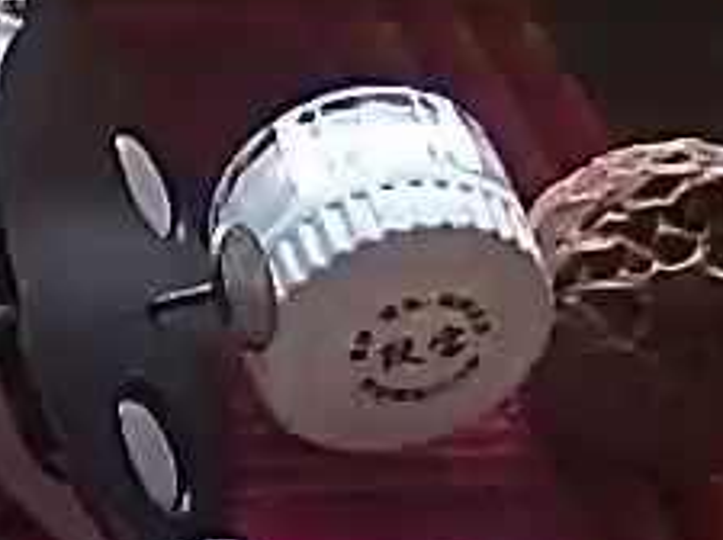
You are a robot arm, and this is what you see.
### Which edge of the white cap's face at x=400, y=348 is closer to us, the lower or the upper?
Upper

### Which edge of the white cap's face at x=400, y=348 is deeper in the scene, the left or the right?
Right

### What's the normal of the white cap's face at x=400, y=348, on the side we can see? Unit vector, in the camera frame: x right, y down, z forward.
x=0.29, y=0.66, z=-0.70

